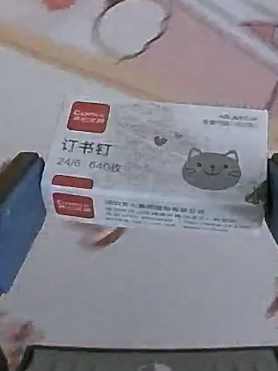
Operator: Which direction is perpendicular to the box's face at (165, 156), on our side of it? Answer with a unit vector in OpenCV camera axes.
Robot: x=-0.04, y=-0.53, z=-0.85
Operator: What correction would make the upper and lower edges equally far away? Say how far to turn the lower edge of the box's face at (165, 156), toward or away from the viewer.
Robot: turn it away from the viewer by 34°
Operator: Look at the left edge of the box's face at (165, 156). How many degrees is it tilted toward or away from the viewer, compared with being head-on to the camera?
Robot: away by 1°
